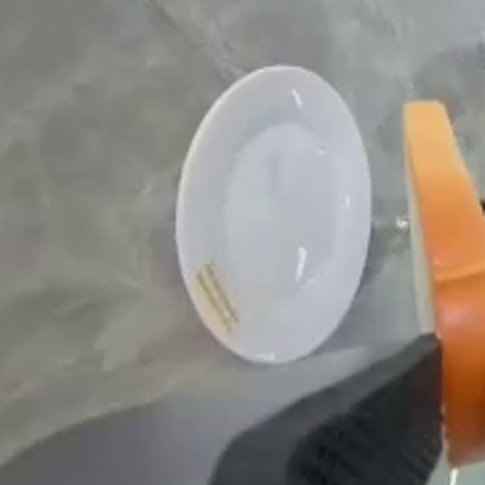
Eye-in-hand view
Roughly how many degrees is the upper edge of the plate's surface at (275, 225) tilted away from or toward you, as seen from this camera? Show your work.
Normal (right, down, forward): x=0.68, y=0.08, z=-0.73
Result: Toward me by 5 degrees.
